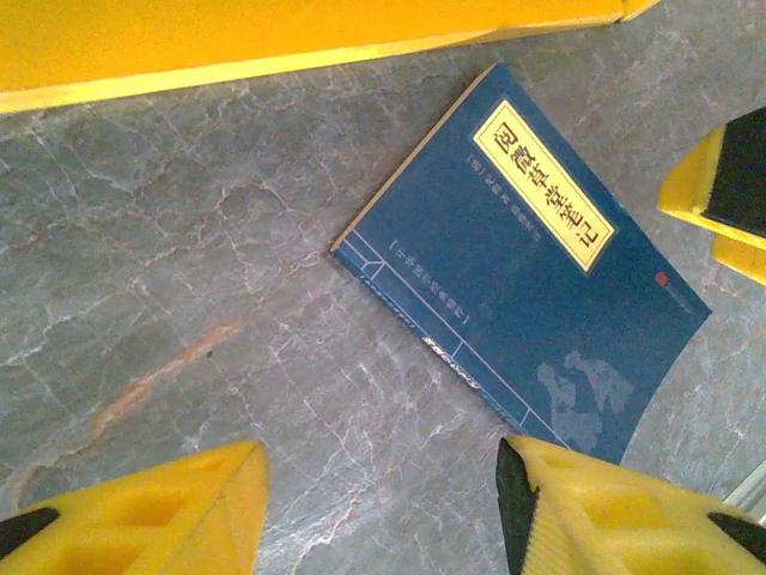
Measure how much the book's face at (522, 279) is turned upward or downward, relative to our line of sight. upward by 8 deg
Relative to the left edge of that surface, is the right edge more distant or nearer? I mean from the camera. more distant
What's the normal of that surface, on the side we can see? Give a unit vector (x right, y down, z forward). (0.45, -0.08, -0.89)
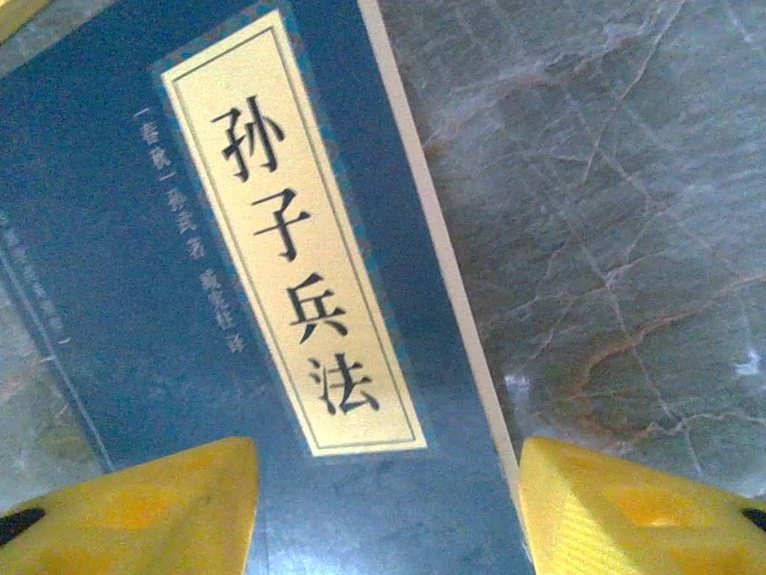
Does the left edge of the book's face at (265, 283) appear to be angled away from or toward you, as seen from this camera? away from me
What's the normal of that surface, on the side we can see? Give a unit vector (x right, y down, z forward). (-0.34, 0.32, -0.89)
